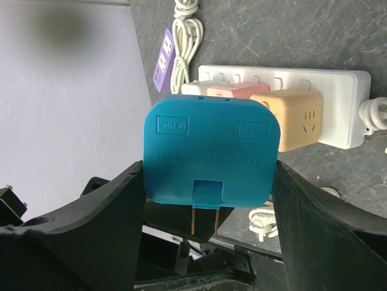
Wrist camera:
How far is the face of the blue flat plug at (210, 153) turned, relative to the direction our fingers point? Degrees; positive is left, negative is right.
-1
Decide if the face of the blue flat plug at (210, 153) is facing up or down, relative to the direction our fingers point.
Up
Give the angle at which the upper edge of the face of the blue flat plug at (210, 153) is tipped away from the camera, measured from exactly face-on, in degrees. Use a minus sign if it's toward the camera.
-20
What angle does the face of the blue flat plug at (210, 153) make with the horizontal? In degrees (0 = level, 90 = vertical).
58 degrees
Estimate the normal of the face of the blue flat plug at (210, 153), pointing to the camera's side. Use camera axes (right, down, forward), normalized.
[-0.05, 0.32, -0.95]
